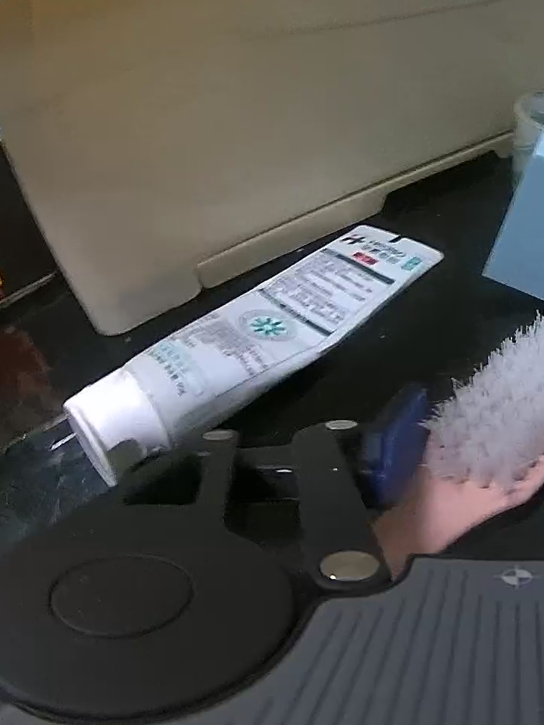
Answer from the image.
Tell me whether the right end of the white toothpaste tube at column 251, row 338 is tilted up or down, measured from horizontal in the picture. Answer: up
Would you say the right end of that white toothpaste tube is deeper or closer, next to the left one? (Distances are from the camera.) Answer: deeper
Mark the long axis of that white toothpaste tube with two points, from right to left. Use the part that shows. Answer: column 427, row 229 and column 84, row 453
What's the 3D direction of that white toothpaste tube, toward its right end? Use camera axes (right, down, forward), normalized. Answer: x=0.70, y=-0.49, z=0.52
